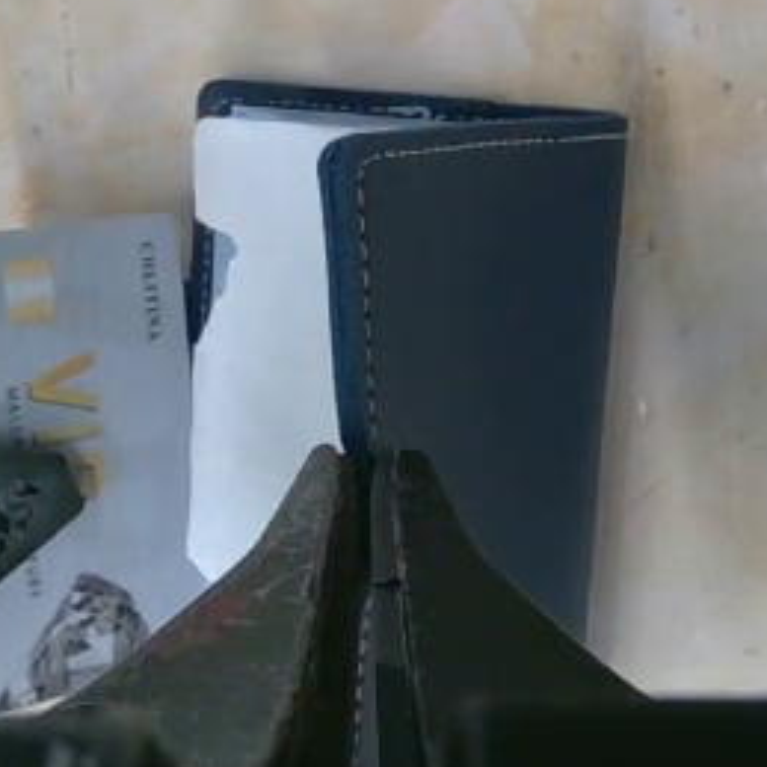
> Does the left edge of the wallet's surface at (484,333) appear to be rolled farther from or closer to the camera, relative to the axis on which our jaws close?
closer
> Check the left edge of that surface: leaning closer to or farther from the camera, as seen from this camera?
closer
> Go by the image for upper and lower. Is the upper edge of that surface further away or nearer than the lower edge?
nearer
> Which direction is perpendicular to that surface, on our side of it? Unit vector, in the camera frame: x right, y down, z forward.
[0.79, 0.16, -0.59]
